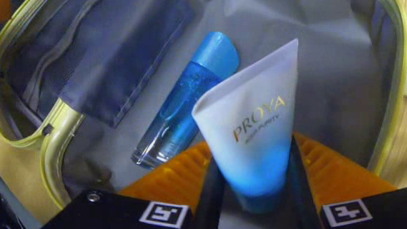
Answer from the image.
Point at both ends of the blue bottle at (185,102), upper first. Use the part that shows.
(225,34) and (146,169)
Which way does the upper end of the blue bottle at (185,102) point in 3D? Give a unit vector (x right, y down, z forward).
x=0.45, y=-0.89, z=-0.01
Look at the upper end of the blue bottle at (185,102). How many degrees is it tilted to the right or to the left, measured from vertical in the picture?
to the right by 30°
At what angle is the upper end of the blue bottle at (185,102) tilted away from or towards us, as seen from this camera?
0°
